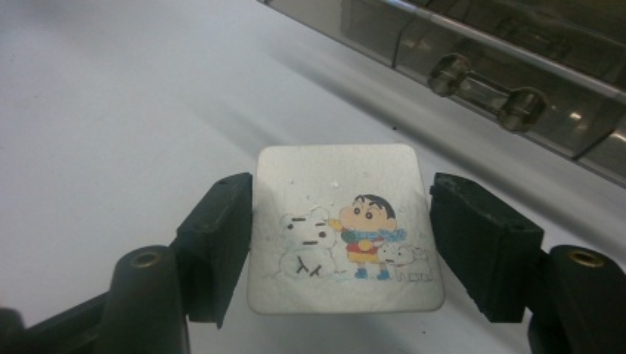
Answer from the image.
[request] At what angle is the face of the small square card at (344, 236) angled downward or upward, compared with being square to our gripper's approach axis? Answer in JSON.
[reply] {"direction": "up", "degrees": 45}
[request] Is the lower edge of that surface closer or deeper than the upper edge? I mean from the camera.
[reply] closer
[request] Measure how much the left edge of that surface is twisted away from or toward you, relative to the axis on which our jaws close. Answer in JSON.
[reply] {"direction": "away", "degrees": 2}
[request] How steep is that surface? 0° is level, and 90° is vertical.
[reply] 3 deg
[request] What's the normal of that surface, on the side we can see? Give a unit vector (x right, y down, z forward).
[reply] (-0.02, -0.45, -0.89)
